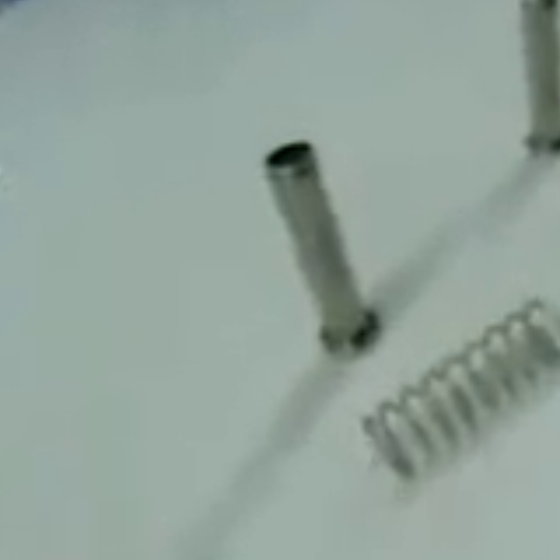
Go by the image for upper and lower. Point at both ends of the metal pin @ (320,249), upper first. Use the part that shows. (286,146) and (357,352)
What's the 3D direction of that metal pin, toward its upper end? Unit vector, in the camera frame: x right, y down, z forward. x=-0.33, y=-0.75, z=-0.58
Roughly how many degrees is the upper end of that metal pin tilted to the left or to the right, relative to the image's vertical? 19° left
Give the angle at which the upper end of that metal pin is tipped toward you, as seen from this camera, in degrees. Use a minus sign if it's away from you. 35
